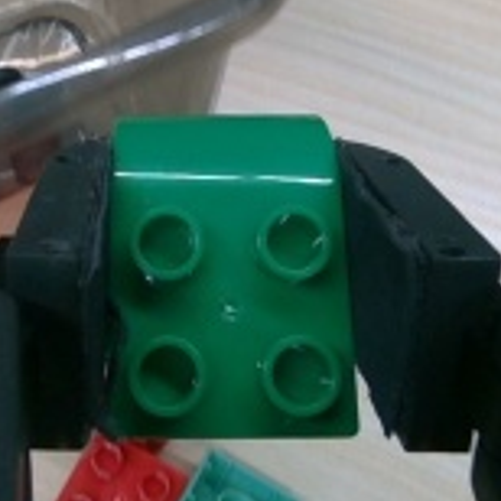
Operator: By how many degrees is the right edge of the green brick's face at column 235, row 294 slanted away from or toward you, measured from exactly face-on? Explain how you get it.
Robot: Normal (right, down, forward): (0.08, -0.04, -1.00)
Result: Away by 3 degrees
